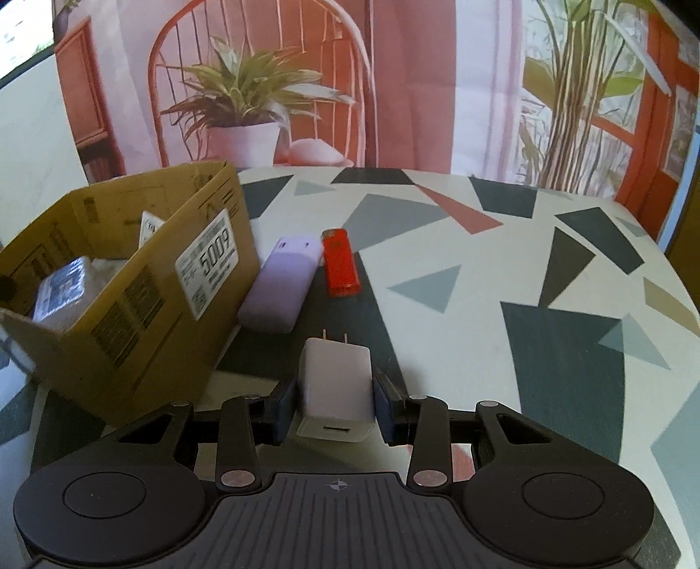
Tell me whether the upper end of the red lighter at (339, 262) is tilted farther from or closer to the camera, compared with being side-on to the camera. Farther
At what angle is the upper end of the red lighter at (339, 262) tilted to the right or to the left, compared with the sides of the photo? Left by 10°
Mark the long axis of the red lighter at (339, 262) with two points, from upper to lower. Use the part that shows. (333, 228) and (345, 296)
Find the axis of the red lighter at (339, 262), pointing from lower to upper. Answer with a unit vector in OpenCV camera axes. x=-0.13, y=-0.66, z=0.74
